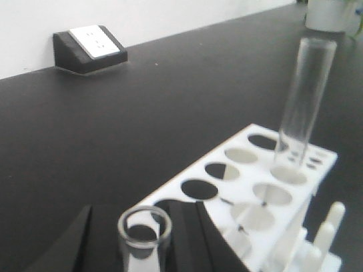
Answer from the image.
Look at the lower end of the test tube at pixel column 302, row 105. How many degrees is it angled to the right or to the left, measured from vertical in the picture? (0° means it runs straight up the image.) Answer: 15° left
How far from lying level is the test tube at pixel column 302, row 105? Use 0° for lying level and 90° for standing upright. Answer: 87°
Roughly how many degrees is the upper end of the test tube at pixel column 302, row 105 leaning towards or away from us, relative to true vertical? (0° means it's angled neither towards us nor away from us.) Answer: 3° towards
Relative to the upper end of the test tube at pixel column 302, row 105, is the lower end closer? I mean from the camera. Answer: no
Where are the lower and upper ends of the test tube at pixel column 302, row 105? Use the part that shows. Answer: column 285, row 166 and column 320, row 38
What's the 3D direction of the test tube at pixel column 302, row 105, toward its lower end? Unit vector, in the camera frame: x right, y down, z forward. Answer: x=-0.05, y=0.86, z=0.50
